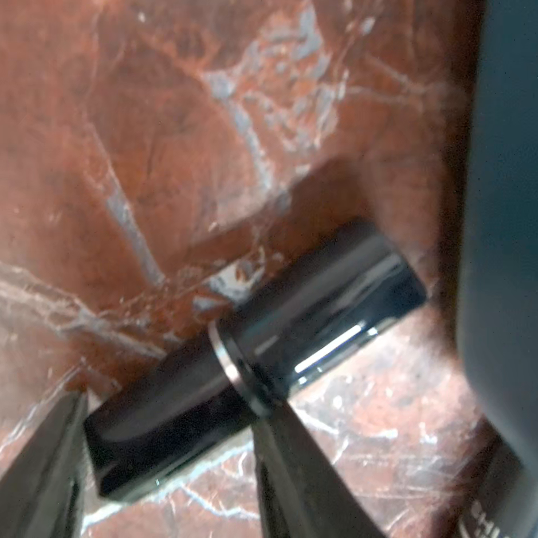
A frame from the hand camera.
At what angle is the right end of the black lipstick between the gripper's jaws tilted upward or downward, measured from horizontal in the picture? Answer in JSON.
{"direction": "up", "degrees": 36}
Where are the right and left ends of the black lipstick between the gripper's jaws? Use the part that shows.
(x=398, y=252) and (x=93, y=476)
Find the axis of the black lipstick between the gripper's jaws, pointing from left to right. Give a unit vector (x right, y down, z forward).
x=0.81, y=-0.59, z=-0.01
